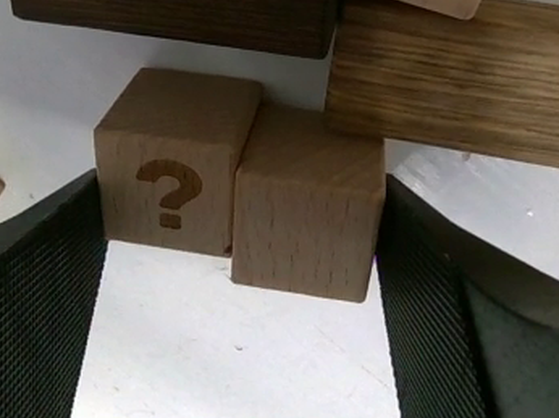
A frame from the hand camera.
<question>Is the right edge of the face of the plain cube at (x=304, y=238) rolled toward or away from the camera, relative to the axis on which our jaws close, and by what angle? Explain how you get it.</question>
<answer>Normal (right, down, forward): x=-0.17, y=0.57, z=-0.80
Line between the fingertips: x=1.00, y=0.01, z=0.02
Result: 10° toward the camera</answer>
